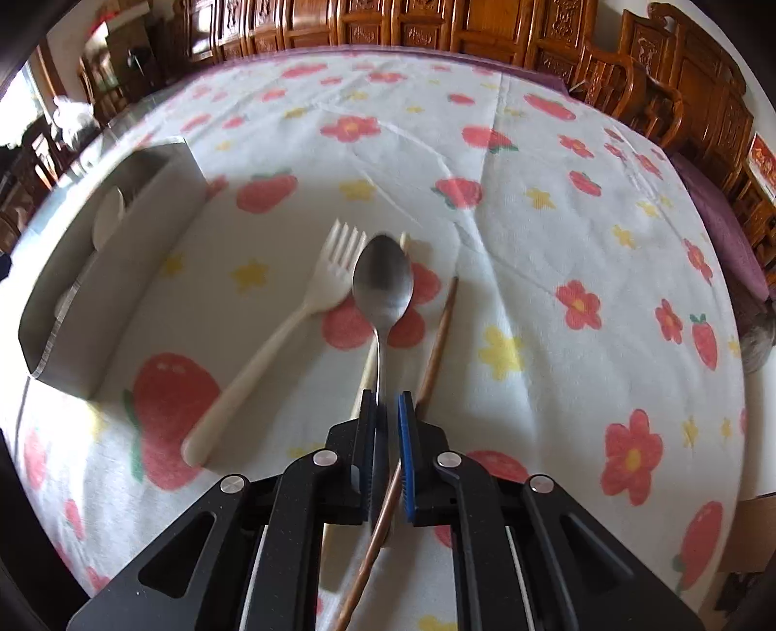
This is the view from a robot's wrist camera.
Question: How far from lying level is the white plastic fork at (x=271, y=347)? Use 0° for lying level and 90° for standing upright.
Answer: 0°.

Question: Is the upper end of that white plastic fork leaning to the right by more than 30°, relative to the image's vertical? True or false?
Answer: True.

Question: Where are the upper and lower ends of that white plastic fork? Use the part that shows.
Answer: (x=369, y=237) and (x=185, y=463)

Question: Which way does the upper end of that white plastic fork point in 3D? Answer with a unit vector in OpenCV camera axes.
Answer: [0.57, -0.74, 0.36]

